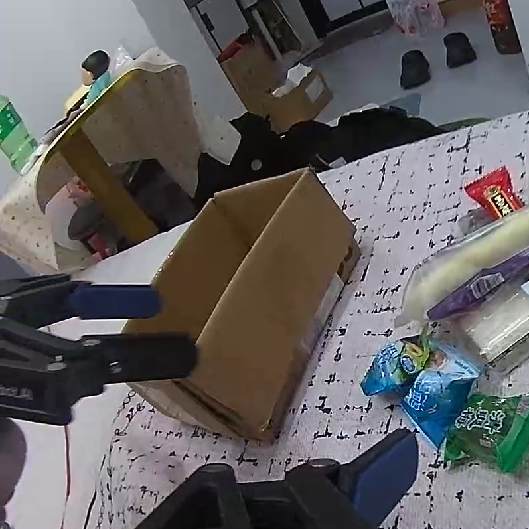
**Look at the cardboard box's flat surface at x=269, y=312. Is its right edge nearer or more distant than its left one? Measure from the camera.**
more distant

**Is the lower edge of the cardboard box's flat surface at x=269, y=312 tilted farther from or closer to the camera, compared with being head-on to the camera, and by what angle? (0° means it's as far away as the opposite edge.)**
4° closer to the camera

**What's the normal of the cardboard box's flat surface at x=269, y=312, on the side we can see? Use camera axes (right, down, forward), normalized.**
x=0.55, y=-0.12, z=-0.82

